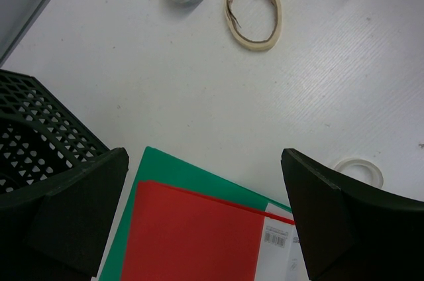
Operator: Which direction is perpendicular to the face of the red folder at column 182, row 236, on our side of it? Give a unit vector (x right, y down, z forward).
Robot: [-0.39, -0.03, -0.92]
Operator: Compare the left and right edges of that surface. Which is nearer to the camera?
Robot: the right edge
